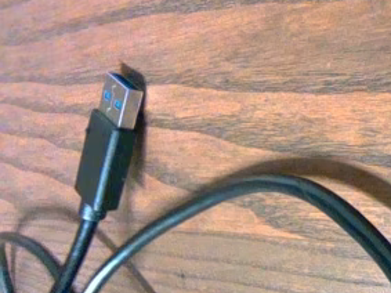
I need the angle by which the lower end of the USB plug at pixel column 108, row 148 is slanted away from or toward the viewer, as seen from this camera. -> away by 26°
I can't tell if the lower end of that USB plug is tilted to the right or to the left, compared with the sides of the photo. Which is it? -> left
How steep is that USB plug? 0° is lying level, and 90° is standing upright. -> 9°
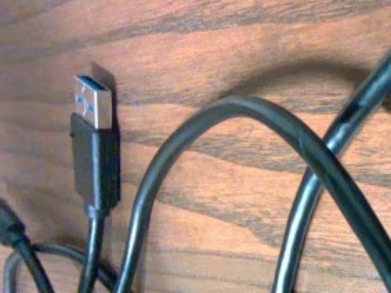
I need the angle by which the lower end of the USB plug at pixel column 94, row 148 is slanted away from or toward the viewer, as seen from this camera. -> away by 17°
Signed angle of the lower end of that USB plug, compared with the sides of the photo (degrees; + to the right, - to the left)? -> 5
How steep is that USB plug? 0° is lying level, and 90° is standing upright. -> 2°
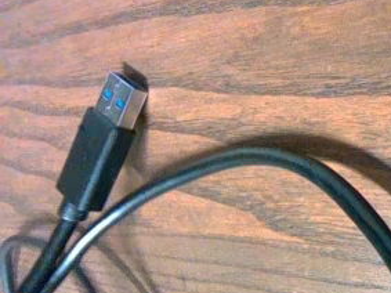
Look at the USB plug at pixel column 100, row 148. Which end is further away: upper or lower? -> lower
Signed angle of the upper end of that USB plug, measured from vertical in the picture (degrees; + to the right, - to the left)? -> 21
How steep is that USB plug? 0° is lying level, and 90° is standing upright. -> 12°
